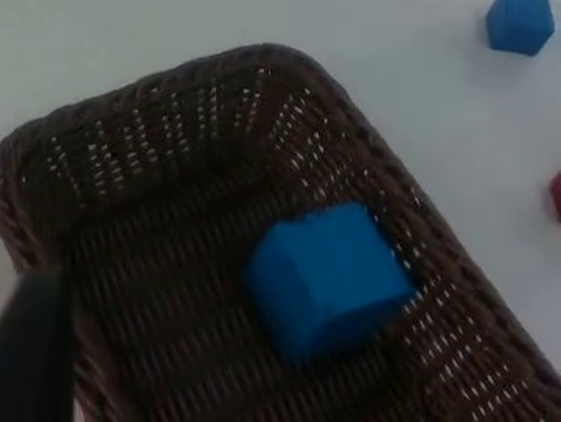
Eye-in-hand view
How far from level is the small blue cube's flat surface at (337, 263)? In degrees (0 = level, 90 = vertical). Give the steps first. Normal (right, down, forward): x=0.27, y=-0.49, z=-0.83
Up: x=0.22, y=-0.50, z=-0.84
Result: 3°
